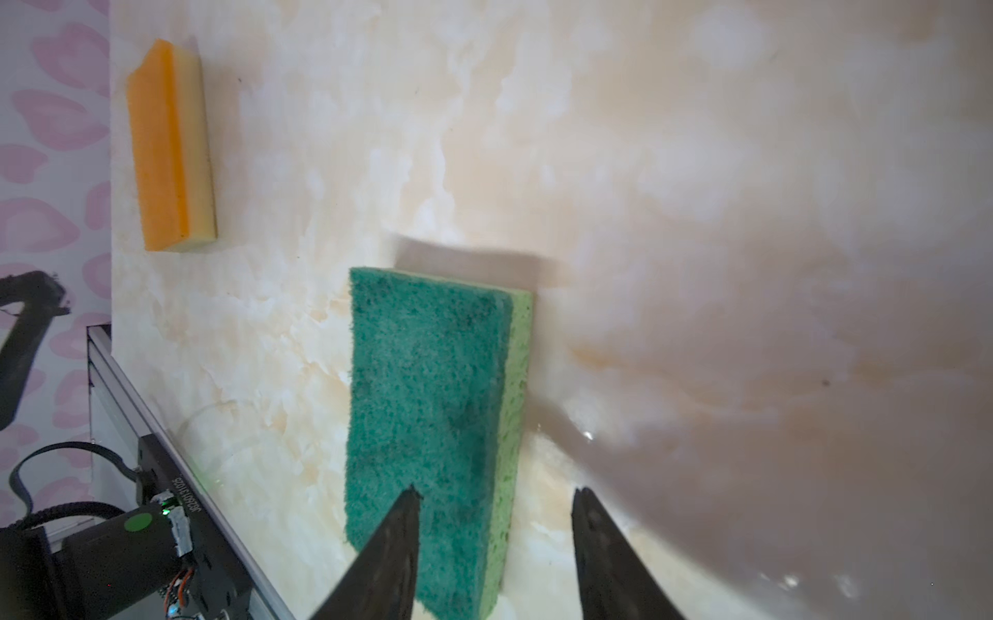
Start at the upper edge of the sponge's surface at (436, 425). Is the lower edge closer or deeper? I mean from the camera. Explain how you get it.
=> Normal (right, down, forward): (-0.51, 0.08, -0.86)
Result: Deeper
